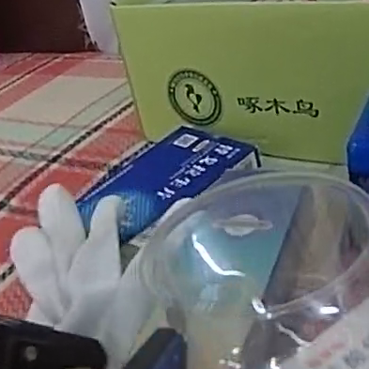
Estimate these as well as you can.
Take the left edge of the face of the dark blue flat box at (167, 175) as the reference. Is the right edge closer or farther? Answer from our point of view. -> Closer.
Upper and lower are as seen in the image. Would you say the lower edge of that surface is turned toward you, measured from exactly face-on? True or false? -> True.
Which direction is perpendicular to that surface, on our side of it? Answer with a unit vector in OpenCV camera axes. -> x=-0.22, y=-0.82, z=-0.52
